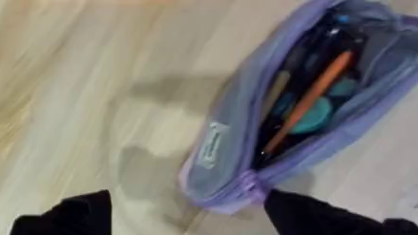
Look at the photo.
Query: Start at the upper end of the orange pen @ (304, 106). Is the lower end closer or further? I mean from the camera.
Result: closer
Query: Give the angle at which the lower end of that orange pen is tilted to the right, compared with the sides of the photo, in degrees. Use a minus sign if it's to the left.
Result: -40
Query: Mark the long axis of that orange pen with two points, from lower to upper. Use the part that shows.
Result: (264, 153) and (350, 50)
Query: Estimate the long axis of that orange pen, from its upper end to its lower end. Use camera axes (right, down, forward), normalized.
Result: (-0.60, 0.79, -0.16)
